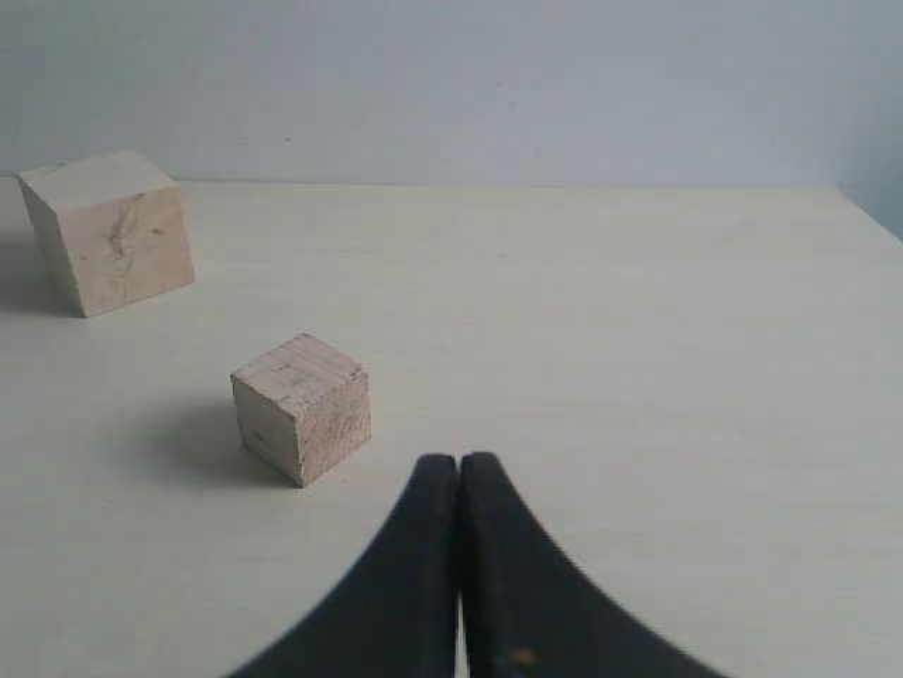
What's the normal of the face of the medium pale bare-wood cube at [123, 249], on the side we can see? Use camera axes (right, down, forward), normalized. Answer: [0.68, 0.45, -0.58]
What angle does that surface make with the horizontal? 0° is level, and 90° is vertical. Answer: 90 degrees
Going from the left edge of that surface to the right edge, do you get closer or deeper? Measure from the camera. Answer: Deeper
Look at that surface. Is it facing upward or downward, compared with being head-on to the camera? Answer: Downward
